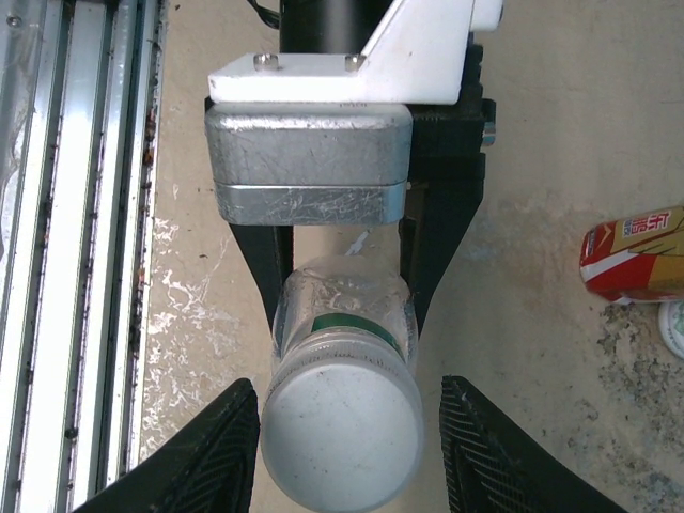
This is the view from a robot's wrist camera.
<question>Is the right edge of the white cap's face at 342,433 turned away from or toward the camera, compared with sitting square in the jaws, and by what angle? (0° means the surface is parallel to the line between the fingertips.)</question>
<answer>1 deg away from the camera</answer>
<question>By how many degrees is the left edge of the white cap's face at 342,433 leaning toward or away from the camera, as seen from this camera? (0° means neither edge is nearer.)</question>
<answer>0 deg</answer>
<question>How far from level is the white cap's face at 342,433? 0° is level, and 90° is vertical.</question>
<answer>18 deg</answer>
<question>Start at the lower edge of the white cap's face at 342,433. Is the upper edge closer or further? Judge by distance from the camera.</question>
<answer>closer</answer>
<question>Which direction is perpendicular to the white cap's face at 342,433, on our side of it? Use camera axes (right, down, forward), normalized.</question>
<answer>(0.00, 0.09, -1.00)</answer>
